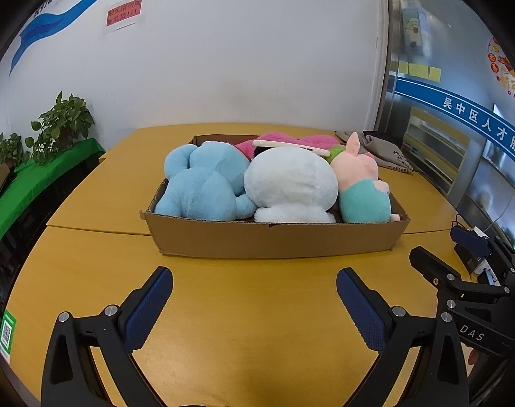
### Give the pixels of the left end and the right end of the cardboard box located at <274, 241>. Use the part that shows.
<138, 234> and <410, 237>

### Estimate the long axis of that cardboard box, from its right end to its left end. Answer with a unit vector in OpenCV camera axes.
[-0.99, -0.04, -0.11]

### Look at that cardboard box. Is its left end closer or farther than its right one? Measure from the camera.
closer

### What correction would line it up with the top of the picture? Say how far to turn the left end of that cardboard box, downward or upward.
turn it 1 degree down

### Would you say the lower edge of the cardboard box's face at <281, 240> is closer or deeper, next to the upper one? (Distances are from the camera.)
deeper

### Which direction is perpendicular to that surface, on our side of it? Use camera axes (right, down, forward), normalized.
[0.06, 0.66, -0.75]

